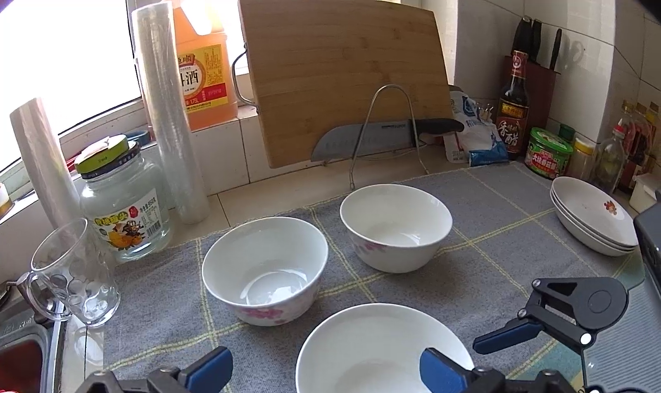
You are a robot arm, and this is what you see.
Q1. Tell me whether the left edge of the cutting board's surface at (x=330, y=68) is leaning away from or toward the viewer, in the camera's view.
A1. Toward.

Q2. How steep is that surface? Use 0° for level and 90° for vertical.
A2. 71 deg.

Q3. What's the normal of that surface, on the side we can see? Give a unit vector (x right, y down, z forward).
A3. x=0.47, y=0.12, z=-0.87

